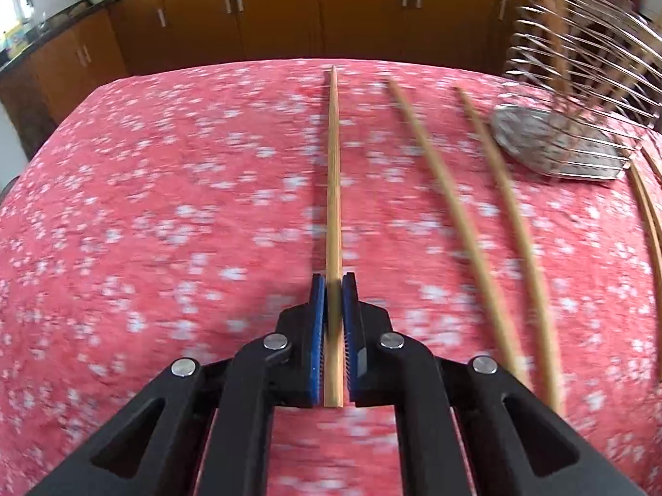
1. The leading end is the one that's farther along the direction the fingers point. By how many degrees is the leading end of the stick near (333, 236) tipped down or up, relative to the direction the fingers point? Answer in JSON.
{"direction": "up", "degrees": 36}
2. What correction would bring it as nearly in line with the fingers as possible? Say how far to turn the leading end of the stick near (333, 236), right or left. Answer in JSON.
{"turn": "none", "degrees": 0}
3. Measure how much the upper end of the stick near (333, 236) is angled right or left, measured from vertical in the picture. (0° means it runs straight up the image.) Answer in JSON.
{"direction": "none", "degrees": 0}
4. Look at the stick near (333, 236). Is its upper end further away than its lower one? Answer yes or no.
yes
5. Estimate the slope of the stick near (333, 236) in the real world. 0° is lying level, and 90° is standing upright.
0 deg
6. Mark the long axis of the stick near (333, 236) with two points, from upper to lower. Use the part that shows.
(333, 65) and (334, 407)
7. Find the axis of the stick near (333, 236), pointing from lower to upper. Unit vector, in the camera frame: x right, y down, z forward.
(0.00, -0.85, 0.52)
